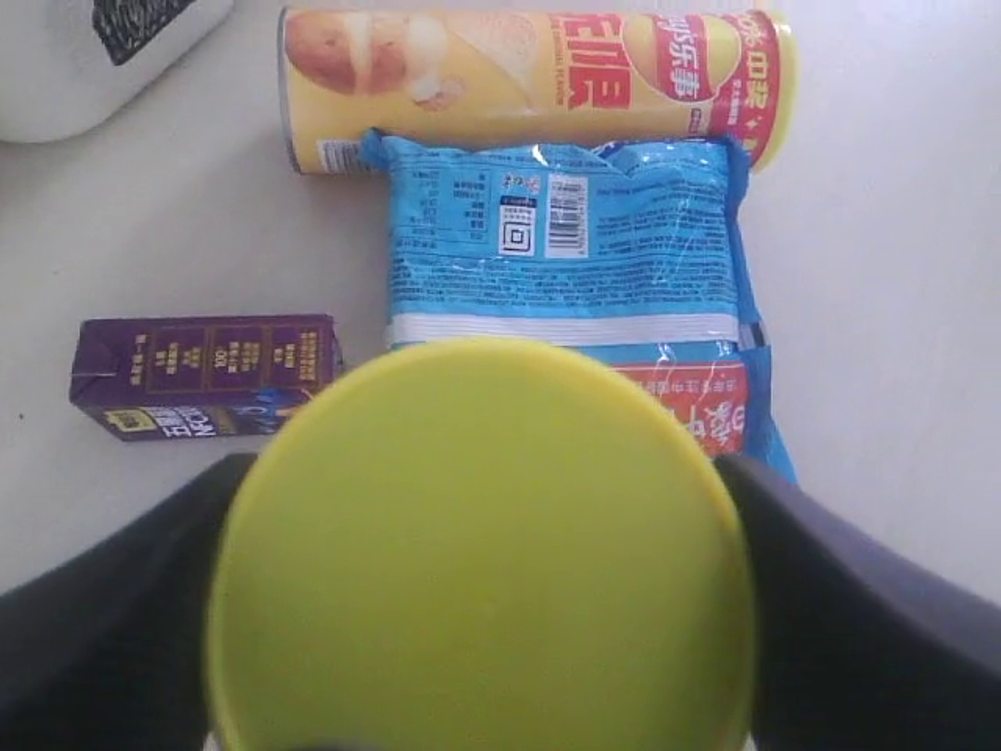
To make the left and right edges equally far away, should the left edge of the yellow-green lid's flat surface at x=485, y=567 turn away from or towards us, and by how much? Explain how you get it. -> Normal (right, down, forward): (0.07, -0.08, -0.99)
Result: Turn it 3° away from us.
